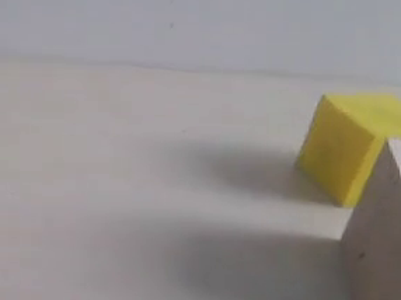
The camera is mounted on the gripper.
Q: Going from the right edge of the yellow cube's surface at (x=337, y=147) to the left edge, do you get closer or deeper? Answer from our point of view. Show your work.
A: Normal (right, down, forward): [-0.86, 0.04, -0.51]
Result: Deeper.
